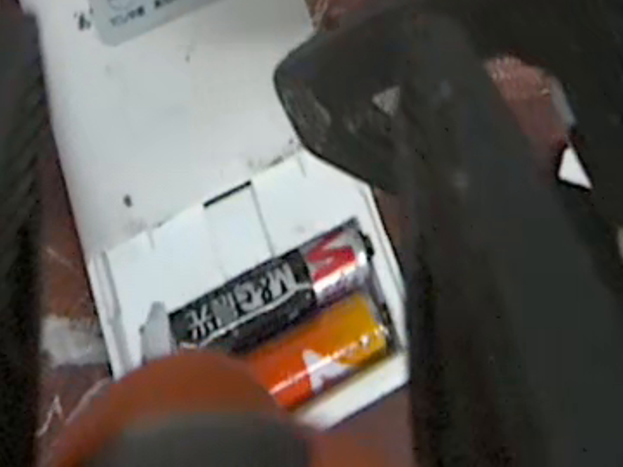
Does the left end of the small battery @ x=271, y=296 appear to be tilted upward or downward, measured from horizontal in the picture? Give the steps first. Ends: left x=169, y=345; right x=370, y=249
Result: downward
